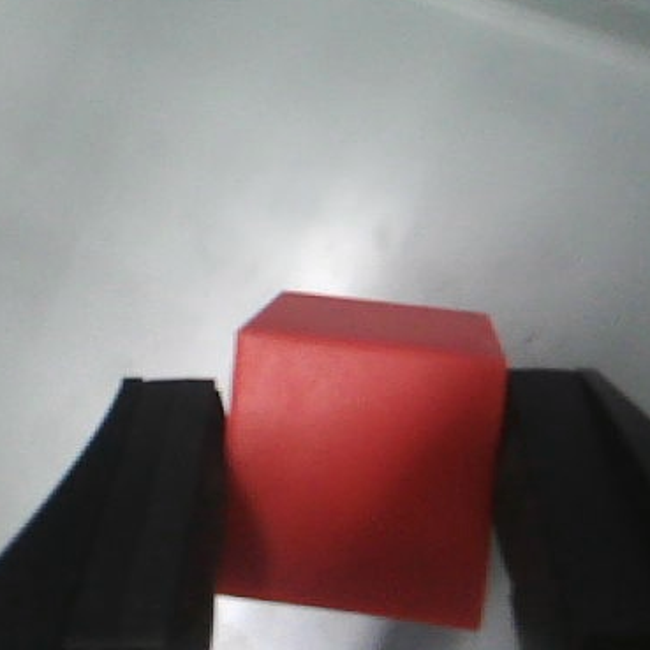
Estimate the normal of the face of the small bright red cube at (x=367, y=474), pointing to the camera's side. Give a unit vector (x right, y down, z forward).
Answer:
[-0.12, 0.20, -0.97]
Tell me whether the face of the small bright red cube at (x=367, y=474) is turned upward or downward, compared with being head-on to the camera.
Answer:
downward
